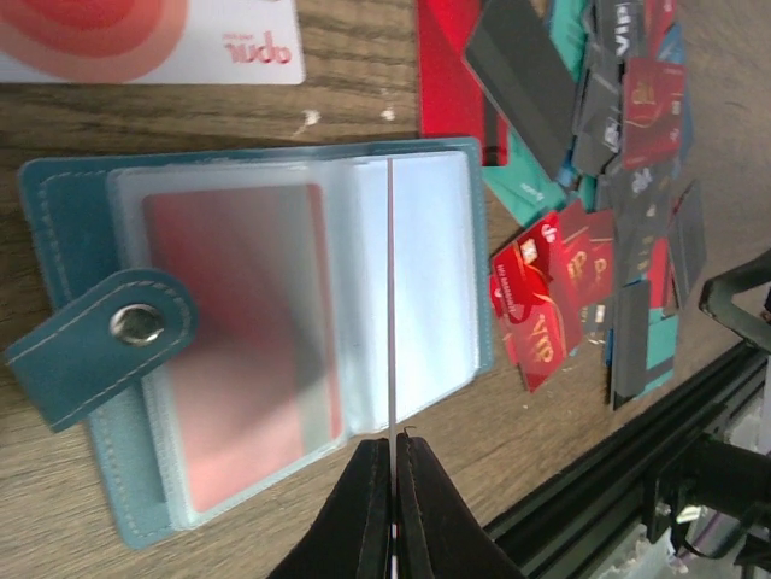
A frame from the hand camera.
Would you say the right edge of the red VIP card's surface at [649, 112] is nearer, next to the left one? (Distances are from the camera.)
no
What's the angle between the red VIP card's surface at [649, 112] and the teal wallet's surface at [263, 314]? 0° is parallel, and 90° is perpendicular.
3 degrees
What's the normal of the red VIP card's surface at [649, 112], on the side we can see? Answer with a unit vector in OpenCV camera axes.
x=0.63, y=0.16, z=-0.76
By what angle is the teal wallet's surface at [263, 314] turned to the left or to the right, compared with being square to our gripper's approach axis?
right by 43 degrees
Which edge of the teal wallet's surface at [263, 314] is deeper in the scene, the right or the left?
right
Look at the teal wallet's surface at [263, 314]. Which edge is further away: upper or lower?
lower
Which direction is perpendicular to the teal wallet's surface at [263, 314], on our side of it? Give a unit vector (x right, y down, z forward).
x=0.67, y=0.13, z=-0.73
